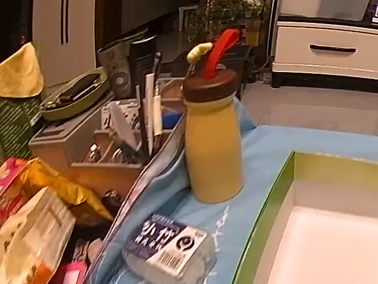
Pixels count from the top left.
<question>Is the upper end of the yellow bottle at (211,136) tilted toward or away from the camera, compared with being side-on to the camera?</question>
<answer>Toward.</answer>
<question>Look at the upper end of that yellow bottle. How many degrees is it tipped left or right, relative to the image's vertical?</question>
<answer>4 deg left.</answer>
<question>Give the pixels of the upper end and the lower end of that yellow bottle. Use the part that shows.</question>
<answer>(209,71) and (219,202)</answer>
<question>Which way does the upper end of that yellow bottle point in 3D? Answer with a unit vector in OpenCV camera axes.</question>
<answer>x=-0.16, y=-0.90, z=-0.40</answer>
